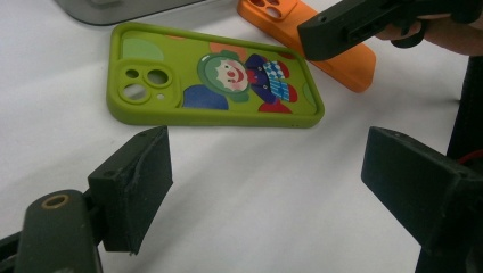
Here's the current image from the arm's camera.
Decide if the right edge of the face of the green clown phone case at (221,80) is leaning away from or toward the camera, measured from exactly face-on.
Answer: away
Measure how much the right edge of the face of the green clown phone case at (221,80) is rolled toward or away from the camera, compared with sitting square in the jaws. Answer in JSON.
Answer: {"direction": "away", "degrees": 20}
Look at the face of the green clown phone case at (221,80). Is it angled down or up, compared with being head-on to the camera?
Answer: up
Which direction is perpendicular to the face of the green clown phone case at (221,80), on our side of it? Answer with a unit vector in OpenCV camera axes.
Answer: (0.35, -0.49, -0.80)
